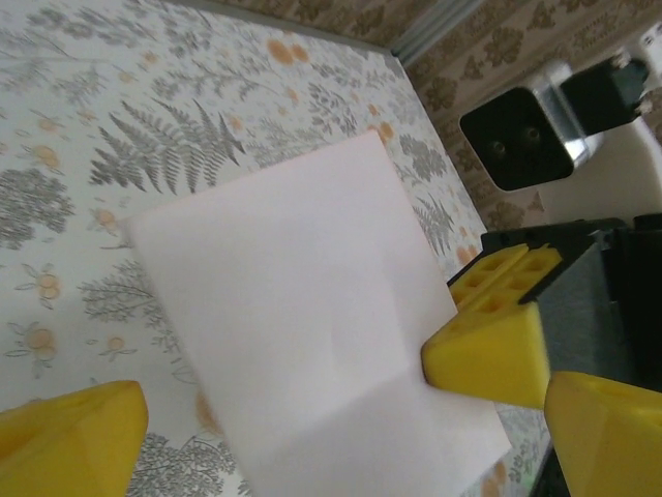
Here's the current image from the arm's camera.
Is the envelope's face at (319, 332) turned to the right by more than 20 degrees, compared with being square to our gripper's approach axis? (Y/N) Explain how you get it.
Normal (right, down, forward): [0.39, -0.10, -0.91]
Fingers: [0.01, -0.43, 0.90]
Result: Y
